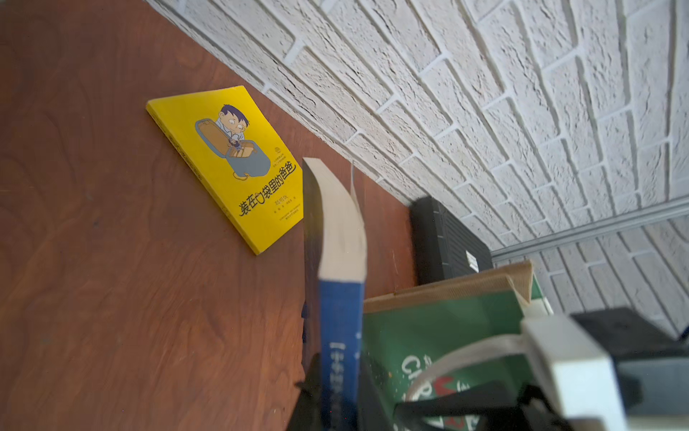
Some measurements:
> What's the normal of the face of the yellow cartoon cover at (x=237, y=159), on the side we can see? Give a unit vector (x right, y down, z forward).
(0.68, -0.35, -0.65)
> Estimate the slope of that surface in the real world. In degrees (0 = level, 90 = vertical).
1 deg
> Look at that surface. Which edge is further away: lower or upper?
the upper edge
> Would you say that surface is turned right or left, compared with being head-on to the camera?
right
